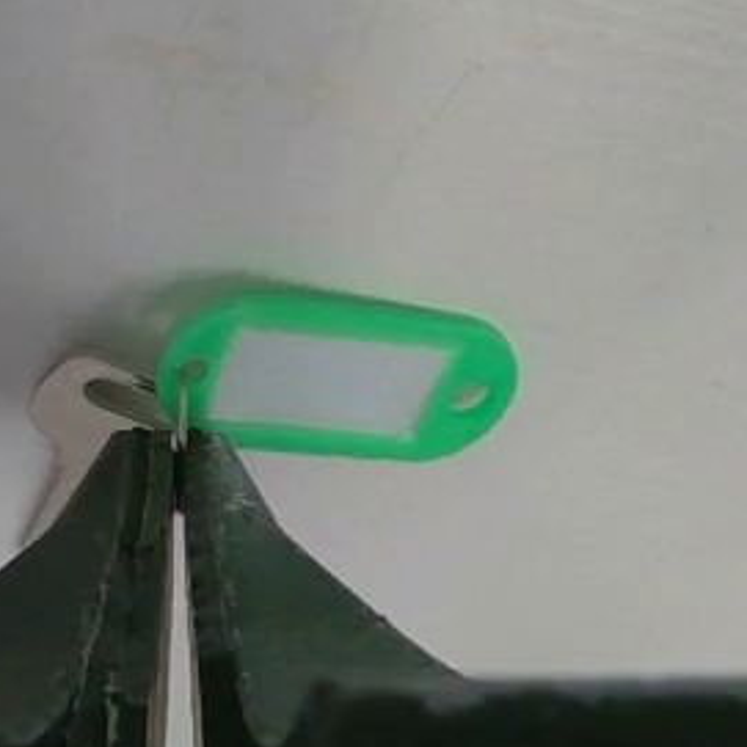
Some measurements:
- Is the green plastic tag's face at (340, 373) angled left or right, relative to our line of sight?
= right
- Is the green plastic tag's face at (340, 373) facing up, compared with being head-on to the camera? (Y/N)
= N
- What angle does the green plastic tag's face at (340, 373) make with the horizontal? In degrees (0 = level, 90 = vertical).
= 1°
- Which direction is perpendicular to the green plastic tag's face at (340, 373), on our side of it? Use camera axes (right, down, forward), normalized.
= x=0.14, y=0.77, z=-0.62
